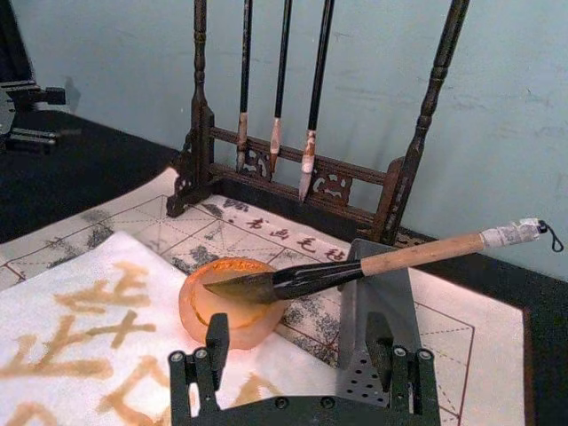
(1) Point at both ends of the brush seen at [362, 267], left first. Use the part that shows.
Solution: [206, 300] and [546, 227]
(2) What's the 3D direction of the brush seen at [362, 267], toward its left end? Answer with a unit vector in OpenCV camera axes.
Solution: x=-0.89, y=0.27, z=0.37
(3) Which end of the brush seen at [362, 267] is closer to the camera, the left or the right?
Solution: The right end
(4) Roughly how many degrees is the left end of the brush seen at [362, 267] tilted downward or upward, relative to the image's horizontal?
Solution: 12 degrees downward
